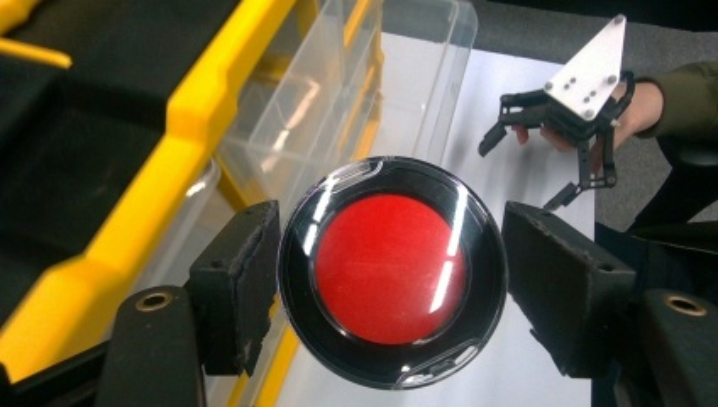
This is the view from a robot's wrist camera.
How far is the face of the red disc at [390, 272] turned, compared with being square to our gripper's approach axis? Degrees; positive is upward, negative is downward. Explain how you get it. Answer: Normal (right, down, forward): [0.03, -0.25, -0.97]
Fingers: [0.00, -0.30, 0.95]
Result: 32
